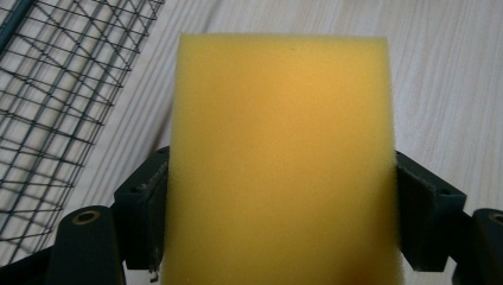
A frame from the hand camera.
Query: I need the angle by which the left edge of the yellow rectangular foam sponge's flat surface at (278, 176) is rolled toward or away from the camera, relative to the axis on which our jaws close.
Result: Toward by 1 degree
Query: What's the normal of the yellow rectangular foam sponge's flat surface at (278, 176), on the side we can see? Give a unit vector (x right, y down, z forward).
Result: (0.02, -0.13, -0.99)
